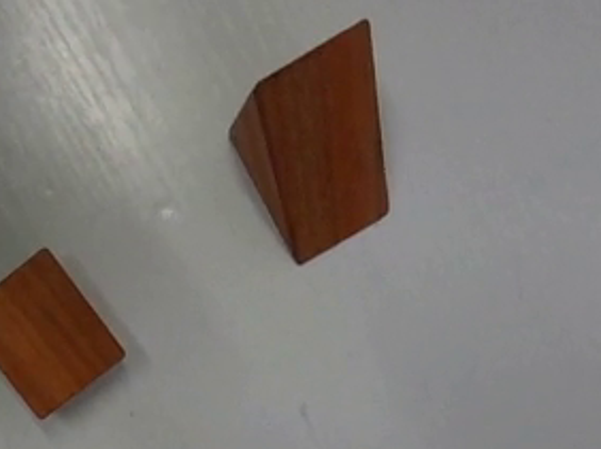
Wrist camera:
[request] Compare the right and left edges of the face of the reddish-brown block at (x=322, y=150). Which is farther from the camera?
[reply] Right
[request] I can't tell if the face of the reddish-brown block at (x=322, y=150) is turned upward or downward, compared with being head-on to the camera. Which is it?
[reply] Down
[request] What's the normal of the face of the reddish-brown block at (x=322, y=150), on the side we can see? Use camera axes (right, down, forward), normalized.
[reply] (0.48, 0.55, -0.69)
